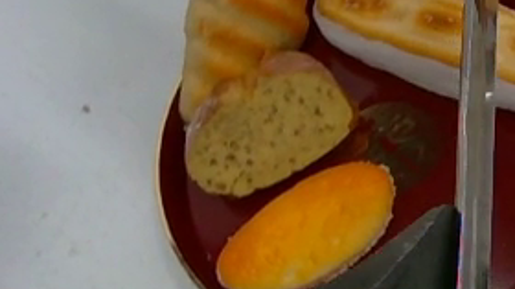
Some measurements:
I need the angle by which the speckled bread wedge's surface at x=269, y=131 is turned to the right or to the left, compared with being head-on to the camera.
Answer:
To the left by 3 degrees.
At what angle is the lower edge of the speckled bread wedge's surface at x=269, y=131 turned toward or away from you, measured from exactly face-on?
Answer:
Away from me by 5 degrees.
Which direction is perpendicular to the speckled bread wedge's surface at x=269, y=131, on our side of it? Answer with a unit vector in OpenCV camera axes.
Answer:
(-0.06, 0.11, -0.99)
